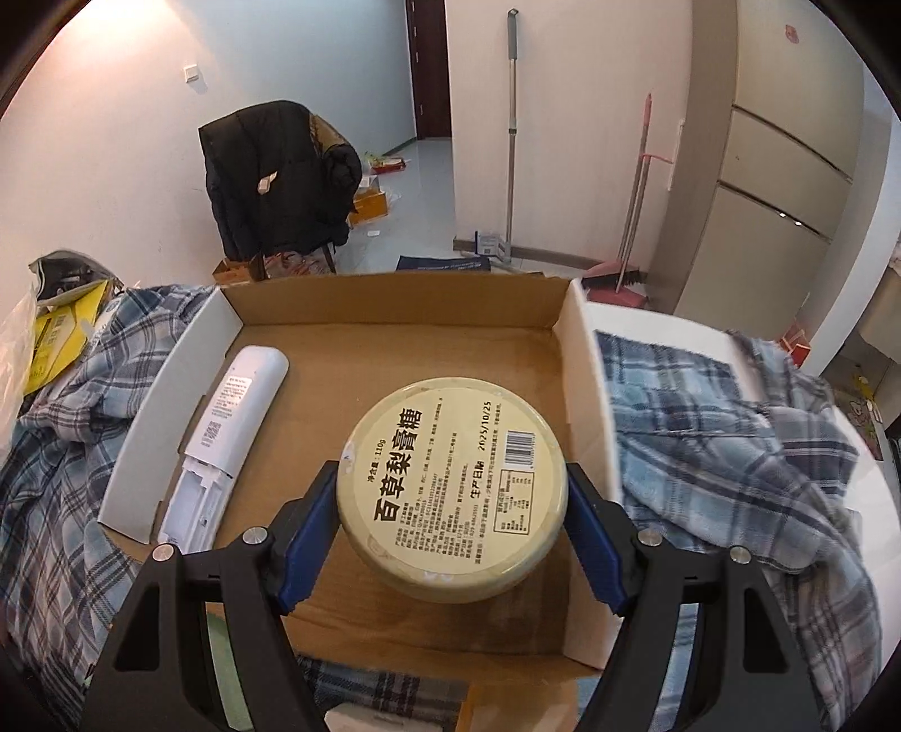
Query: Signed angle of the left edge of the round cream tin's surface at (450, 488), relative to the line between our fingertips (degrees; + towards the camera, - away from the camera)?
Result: -1
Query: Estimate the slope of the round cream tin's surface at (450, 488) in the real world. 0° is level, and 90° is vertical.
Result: 3 degrees
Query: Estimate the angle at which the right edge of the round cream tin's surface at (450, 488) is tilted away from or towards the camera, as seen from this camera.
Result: 0 degrees
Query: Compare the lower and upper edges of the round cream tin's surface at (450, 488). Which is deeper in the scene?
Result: Upper
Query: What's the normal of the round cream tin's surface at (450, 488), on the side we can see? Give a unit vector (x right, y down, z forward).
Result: [0.00, -0.62, -0.78]
